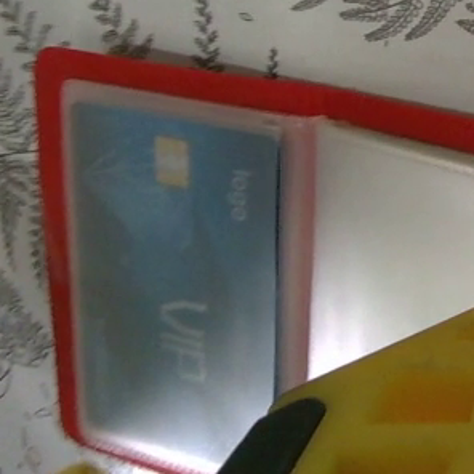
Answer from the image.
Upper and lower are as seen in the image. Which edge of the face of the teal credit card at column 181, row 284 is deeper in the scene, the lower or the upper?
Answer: Lower.
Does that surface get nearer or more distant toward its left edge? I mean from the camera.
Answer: More distant.
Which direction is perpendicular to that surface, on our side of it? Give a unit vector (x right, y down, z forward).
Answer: [-0.63, 0.34, -0.69]
